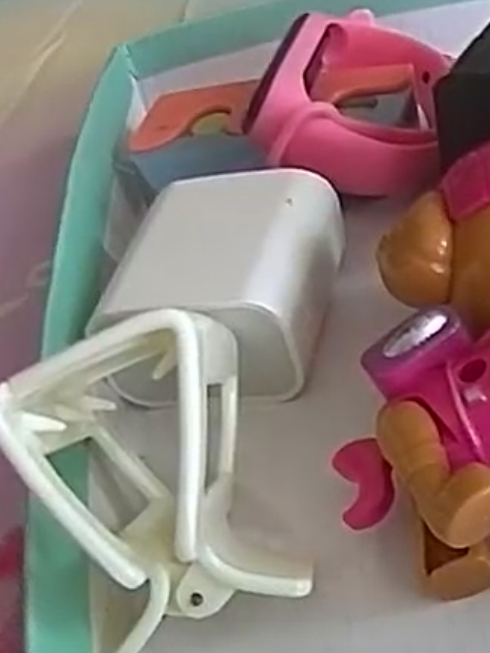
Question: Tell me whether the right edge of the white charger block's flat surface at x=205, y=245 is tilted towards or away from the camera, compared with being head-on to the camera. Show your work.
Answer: Normal (right, down, forward): [-0.26, -0.71, -0.66]
Result: towards

